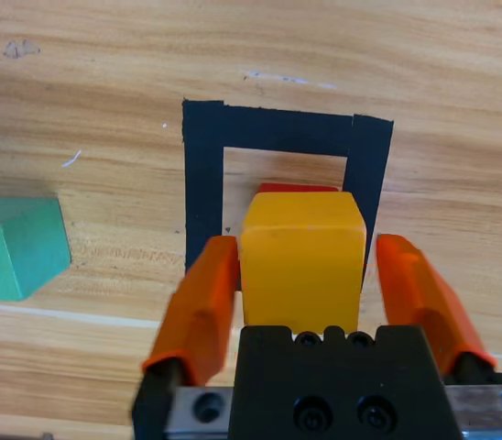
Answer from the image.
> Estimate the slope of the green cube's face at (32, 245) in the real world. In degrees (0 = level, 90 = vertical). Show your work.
Normal (right, down, forward): [0.99, 0.00, -0.13]
Up: [-0.14, 0.34, -0.93]
Result: 89°.
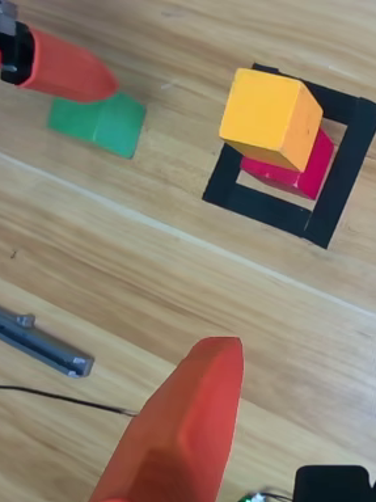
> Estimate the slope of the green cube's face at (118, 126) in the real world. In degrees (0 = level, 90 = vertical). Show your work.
Normal (right, down, forward): [0.81, 0.26, -0.52]
Up: [-0.51, -0.12, -0.85]
Result: 89°.
